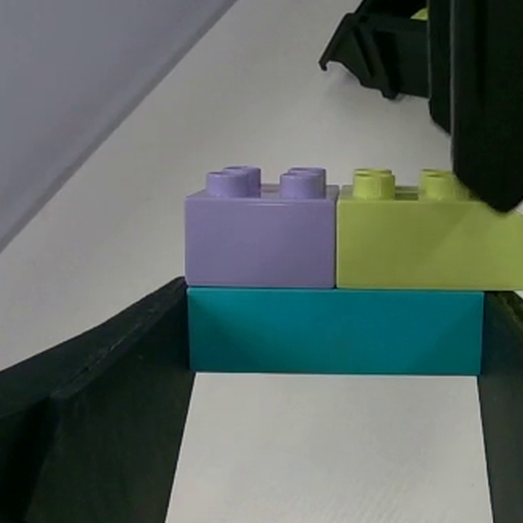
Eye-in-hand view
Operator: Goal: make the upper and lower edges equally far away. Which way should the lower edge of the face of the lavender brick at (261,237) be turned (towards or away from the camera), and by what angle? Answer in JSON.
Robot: {"turn": "towards", "degrees": 11}
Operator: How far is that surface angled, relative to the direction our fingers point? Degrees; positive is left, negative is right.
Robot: 1
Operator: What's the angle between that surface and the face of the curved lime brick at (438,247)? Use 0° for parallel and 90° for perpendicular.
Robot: 2°
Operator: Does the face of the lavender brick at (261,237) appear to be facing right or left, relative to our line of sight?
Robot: left
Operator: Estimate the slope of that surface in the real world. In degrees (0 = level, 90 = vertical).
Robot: 46°
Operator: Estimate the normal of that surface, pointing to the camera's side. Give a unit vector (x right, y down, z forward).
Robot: x=-0.16, y=0.22, z=-0.96
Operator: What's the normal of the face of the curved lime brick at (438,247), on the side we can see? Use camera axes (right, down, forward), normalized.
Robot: x=-0.15, y=0.19, z=-0.97
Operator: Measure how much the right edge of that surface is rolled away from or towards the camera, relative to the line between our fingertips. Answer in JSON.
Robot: {"direction": "none", "degrees": 0}
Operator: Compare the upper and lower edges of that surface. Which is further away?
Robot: the lower edge
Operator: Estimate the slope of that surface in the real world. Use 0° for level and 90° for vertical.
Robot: 44°
